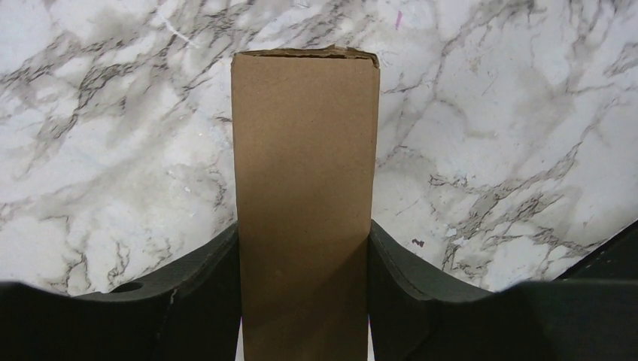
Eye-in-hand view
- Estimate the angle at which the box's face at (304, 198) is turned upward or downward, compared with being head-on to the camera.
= 14 degrees downward
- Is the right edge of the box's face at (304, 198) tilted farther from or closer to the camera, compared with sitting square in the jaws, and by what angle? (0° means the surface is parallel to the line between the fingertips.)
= 1 degree farther from the camera
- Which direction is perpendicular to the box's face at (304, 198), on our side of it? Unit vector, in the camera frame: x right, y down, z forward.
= x=0.03, y=0.18, z=-0.98
